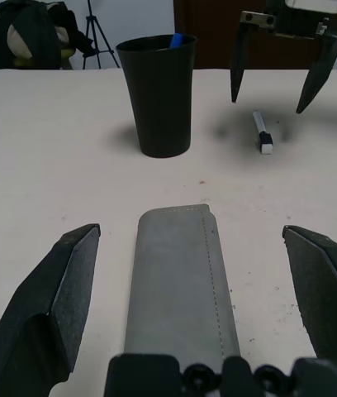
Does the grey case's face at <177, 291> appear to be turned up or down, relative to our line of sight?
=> up
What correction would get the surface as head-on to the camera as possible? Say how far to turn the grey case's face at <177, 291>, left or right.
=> turn it right by 6 degrees
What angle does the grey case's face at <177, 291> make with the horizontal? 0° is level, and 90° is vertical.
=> 2 degrees
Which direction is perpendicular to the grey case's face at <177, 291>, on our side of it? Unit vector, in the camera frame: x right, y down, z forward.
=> [-0.10, -0.80, -0.59]
